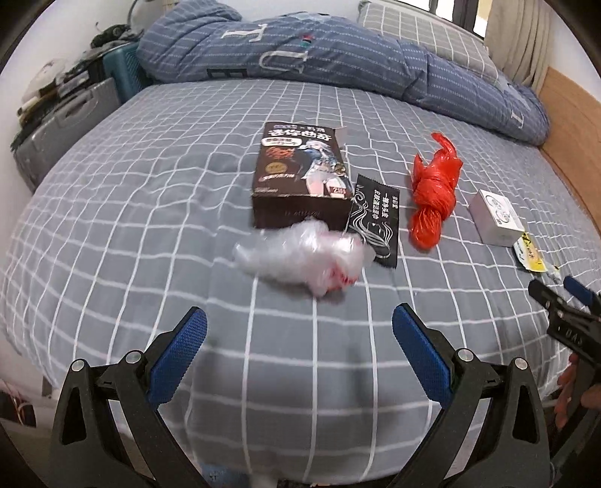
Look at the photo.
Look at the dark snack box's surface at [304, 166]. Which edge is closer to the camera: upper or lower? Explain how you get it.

Normal (right, down, forward): [0.09, -0.59, -0.80]
Result: Lower

